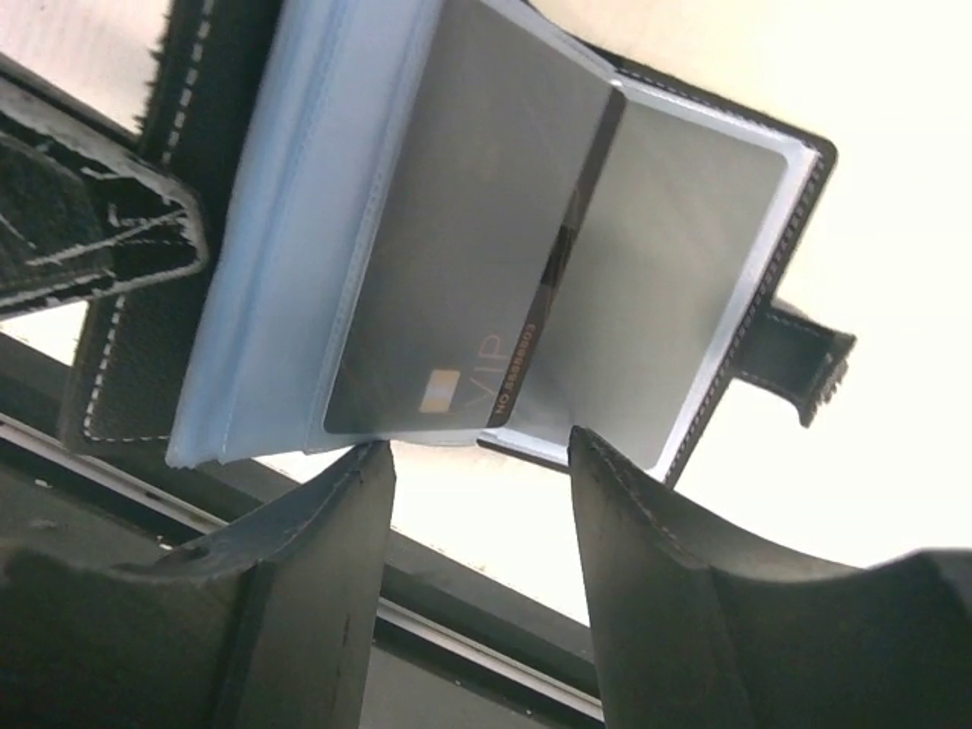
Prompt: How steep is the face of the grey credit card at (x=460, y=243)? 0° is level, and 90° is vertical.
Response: 46°

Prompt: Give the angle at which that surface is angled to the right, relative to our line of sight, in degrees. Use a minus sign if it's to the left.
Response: 45

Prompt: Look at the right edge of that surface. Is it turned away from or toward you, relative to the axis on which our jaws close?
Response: away

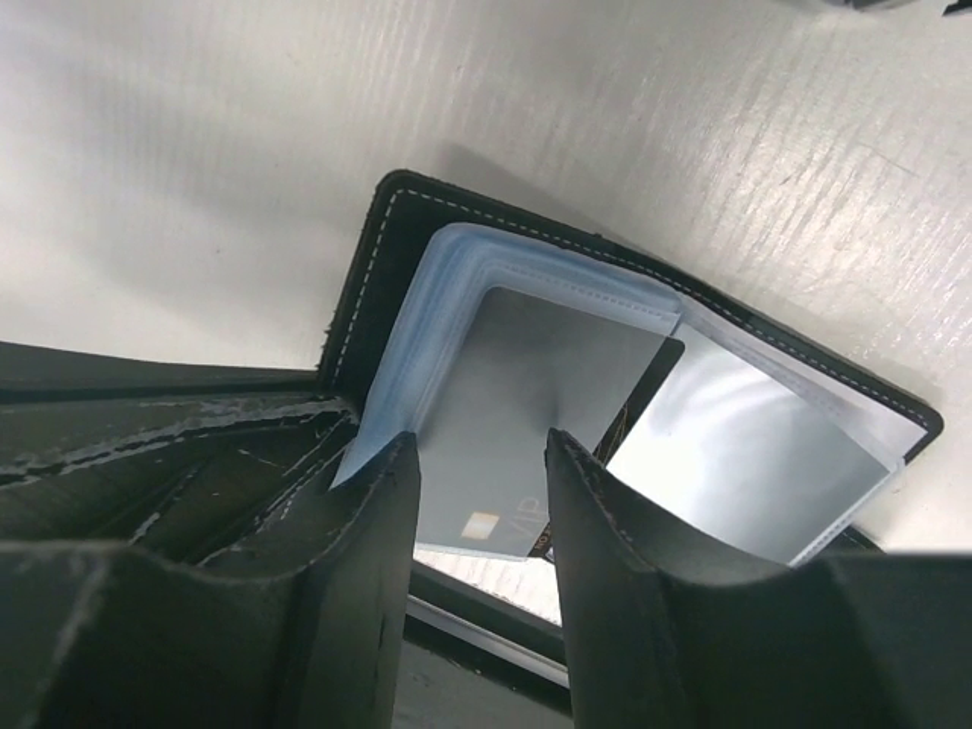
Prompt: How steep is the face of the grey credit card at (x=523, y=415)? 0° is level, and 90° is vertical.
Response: 26°

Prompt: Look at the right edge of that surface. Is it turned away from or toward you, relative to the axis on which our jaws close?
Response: away

